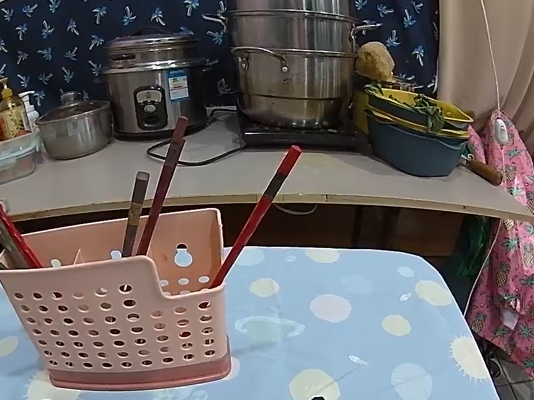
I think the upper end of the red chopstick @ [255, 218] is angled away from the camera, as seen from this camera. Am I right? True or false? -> False.
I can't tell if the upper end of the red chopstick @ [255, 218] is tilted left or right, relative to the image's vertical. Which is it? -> Right.
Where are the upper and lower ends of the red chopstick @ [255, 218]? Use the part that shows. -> [298, 146] and [211, 290]
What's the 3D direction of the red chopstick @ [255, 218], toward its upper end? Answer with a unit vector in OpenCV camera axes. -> x=0.49, y=-0.81, z=-0.31
